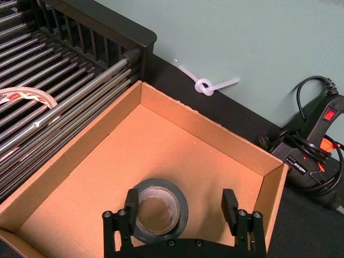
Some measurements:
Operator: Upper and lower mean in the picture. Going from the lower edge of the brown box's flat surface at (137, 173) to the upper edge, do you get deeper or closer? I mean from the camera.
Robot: deeper
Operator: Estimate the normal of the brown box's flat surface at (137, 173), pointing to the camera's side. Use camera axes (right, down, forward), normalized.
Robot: [0.16, -0.57, -0.81]
